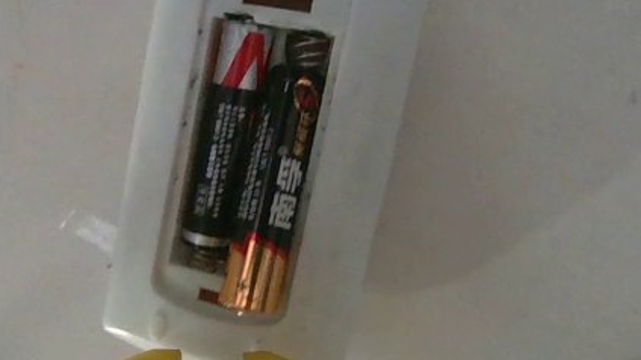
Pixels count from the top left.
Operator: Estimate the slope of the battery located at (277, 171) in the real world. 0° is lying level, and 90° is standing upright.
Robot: 4°
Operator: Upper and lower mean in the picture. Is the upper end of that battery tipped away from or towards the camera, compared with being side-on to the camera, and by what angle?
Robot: 6° towards the camera
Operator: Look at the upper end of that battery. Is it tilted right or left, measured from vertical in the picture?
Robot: right
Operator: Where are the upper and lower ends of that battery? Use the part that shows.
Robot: (305, 29) and (248, 313)
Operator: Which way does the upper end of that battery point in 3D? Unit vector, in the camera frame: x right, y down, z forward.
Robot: x=0.21, y=-0.97, z=-0.09
